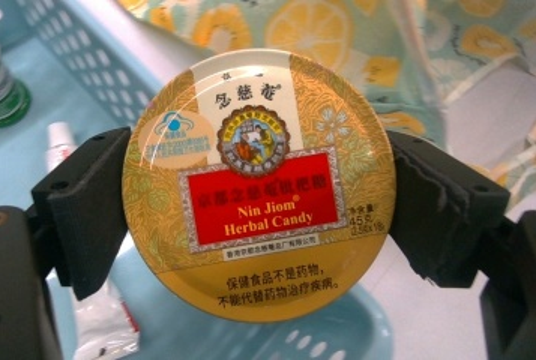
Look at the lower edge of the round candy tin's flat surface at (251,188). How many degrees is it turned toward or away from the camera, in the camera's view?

3° away

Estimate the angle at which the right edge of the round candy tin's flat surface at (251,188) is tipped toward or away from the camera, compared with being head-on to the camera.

5° away

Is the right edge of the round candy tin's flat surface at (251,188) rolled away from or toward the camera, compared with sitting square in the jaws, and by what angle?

1° away

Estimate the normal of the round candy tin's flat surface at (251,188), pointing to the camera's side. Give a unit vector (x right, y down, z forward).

(0.14, 0.03, -0.99)

